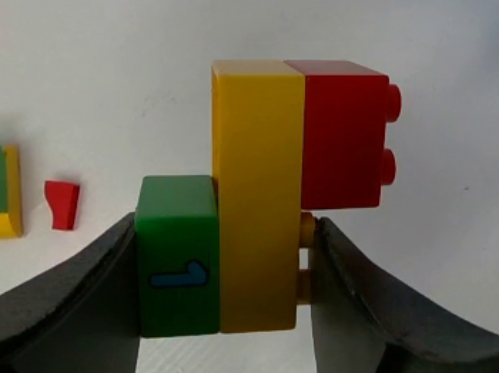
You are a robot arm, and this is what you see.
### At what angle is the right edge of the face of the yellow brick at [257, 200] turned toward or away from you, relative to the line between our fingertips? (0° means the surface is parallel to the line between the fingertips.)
away from me by 7 deg

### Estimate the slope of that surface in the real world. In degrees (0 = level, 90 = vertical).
24 deg

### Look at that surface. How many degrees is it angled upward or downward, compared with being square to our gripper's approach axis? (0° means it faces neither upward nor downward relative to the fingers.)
upward by 35 deg

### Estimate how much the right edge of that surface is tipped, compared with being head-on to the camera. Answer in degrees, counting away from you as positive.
7

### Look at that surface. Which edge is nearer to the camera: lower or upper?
the upper edge

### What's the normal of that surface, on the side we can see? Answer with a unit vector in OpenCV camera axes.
(0.11, 0.32, -0.94)

